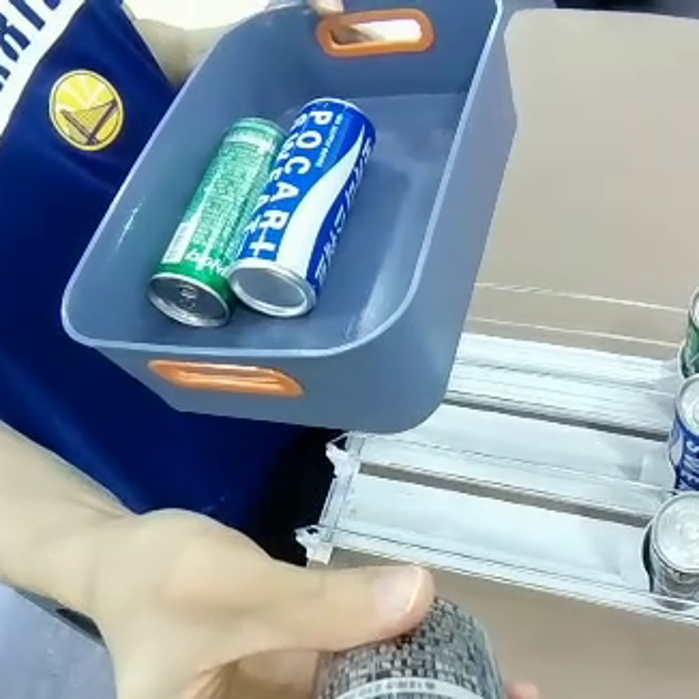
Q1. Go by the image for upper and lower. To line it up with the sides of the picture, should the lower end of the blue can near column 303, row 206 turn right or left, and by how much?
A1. turn it right by 21°

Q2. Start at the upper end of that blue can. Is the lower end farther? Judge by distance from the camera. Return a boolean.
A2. false

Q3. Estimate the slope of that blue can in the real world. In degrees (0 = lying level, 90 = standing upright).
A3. 3°

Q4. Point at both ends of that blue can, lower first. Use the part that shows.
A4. column 263, row 312 and column 346, row 101

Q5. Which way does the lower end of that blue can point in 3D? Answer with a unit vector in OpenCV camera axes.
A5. x=-0.28, y=0.88, z=-0.39

